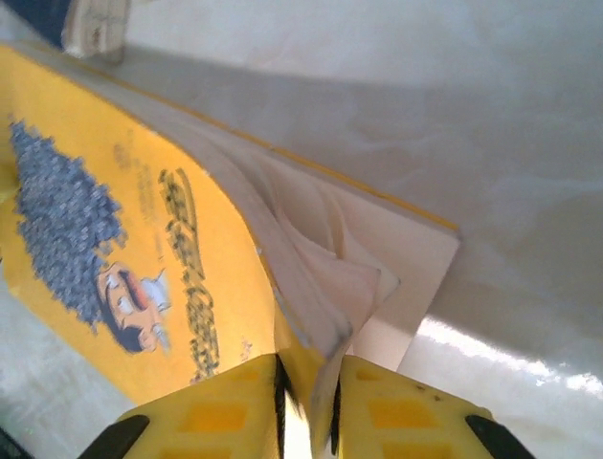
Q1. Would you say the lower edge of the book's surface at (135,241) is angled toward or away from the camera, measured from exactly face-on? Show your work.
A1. Normal (right, down, forward): [-0.54, 0.29, -0.79]
Result: Away.

